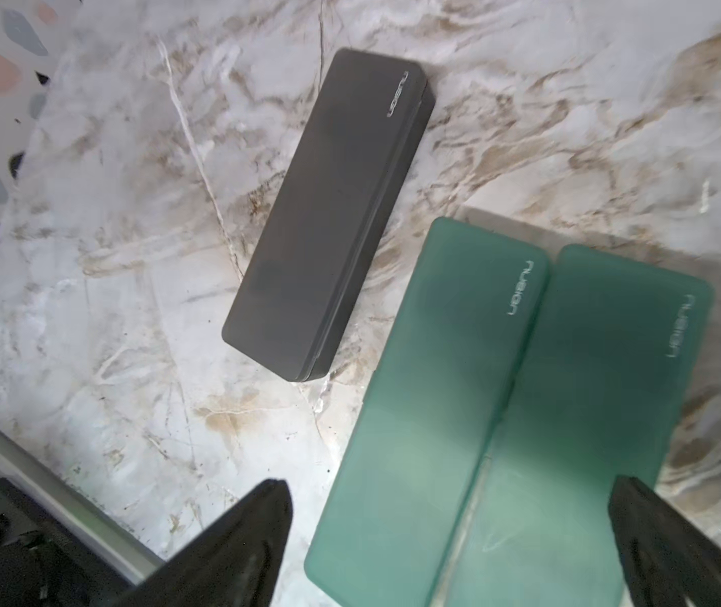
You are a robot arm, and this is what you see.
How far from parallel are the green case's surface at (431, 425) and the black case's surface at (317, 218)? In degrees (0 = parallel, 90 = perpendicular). 1 degree
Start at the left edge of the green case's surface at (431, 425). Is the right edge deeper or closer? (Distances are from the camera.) Closer
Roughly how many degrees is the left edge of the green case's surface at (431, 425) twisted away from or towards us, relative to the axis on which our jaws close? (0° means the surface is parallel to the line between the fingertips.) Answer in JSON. {"direction": "away", "degrees": 16}
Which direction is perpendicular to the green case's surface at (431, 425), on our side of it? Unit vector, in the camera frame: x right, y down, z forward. (-0.52, -0.15, -0.84)
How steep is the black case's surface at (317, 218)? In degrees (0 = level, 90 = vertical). 1 degree
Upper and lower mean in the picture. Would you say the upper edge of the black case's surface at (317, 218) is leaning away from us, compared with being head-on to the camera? Yes
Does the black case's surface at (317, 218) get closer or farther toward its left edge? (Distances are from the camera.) Farther
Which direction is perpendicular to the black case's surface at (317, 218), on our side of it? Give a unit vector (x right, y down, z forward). (-0.52, -0.16, -0.84)
